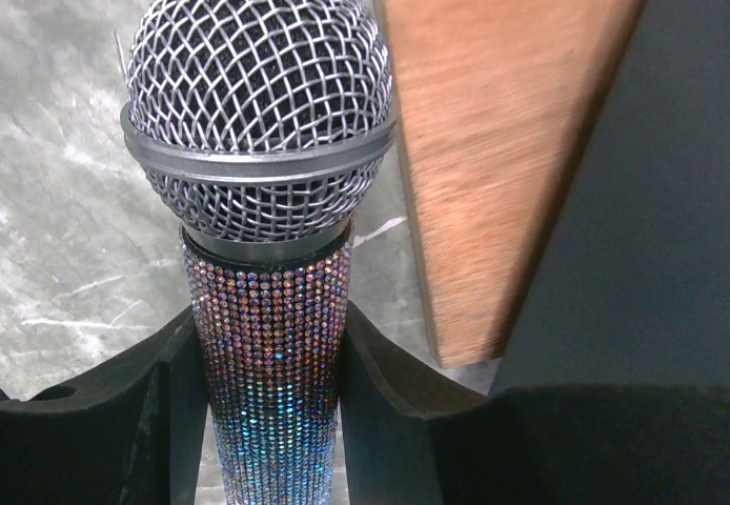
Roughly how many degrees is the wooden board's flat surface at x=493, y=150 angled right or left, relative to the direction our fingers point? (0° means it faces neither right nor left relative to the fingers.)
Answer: right by 1 degree
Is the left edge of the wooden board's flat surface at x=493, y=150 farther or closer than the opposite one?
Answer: closer
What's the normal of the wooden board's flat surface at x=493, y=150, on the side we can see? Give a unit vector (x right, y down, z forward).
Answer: x=0.16, y=0.32, z=-0.93
